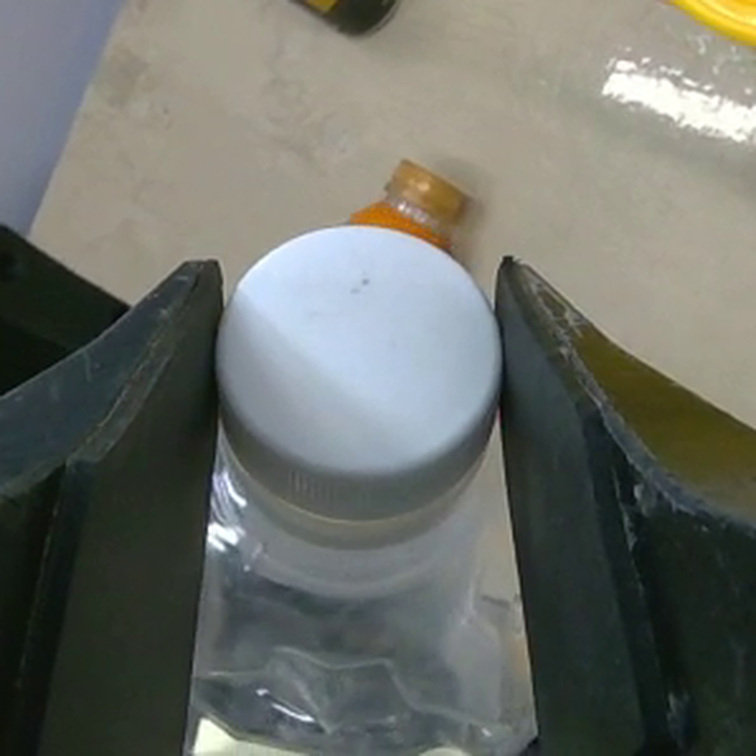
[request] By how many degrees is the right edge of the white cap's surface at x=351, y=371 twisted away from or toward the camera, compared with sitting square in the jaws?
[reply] Away from the camera by 4 degrees.
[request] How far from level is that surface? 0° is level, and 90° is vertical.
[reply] 44 degrees.
